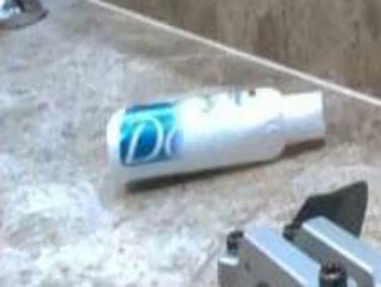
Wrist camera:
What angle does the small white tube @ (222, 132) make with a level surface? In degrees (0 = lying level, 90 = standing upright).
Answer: 49 deg
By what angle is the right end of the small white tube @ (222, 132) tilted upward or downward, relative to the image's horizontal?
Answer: 9 deg upward
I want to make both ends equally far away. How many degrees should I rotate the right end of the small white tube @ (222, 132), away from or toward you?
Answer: Turn it 6 deg away from me
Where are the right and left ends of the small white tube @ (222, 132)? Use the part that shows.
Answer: (323, 116) and (106, 150)
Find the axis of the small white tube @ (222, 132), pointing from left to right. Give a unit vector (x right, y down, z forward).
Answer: x=0.98, y=-0.09, z=-0.14
